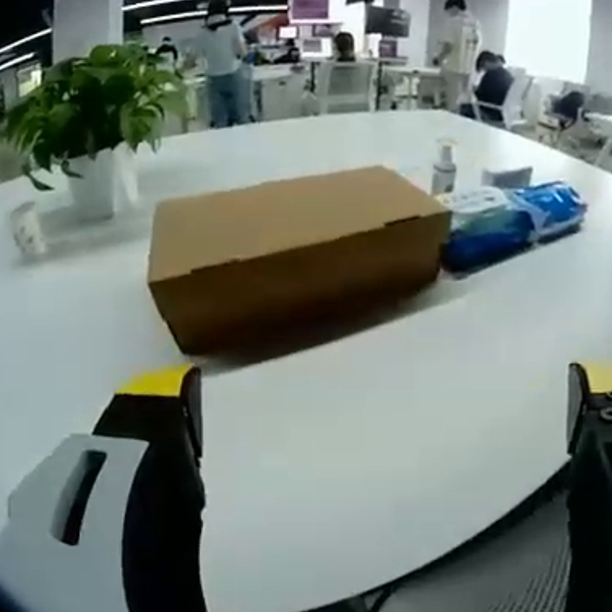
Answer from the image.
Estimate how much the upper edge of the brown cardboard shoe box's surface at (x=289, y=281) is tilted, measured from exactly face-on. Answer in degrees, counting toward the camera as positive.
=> 39
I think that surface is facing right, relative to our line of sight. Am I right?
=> yes
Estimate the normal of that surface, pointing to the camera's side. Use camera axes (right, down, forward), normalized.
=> x=0.32, y=0.65, z=-0.69
